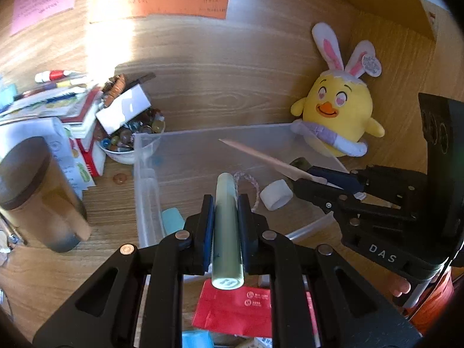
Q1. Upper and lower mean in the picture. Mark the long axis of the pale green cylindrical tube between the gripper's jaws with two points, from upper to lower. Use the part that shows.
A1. x=226, y=172 and x=227, y=289

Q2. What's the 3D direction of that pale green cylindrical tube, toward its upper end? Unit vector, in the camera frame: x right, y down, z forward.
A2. (-0.03, -0.57, 0.82)

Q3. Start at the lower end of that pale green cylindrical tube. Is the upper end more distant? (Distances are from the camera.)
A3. Yes

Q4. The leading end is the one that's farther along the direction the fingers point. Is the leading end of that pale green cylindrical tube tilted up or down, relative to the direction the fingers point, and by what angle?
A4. 13 deg up

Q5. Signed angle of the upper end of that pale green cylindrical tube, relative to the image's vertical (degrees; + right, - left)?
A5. 0

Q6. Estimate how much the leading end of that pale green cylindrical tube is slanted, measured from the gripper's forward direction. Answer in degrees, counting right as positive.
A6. 0

